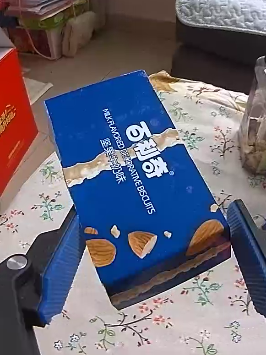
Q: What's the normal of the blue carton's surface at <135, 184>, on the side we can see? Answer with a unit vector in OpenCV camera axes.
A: [-0.02, -0.36, -0.93]
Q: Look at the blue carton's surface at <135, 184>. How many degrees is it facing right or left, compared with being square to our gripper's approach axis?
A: Right by 4 degrees
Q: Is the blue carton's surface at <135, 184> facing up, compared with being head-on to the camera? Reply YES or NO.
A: YES
